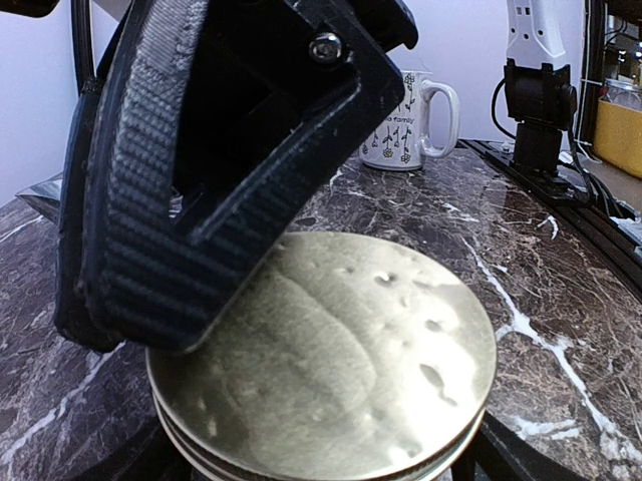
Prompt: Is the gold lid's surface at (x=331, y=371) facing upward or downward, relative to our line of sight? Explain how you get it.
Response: Normal (right, down, forward): [0.01, -0.88, -0.47]
Result: Up.

